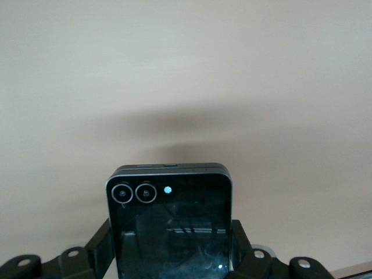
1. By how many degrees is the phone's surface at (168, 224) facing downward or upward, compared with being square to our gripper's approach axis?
down by 5°
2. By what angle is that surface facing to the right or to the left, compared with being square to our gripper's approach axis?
left by 1°
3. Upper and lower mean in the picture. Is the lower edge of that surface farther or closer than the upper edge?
farther
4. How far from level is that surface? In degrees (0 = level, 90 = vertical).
8°
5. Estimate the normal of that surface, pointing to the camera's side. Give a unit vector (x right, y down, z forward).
(-0.02, 0.16, -0.99)
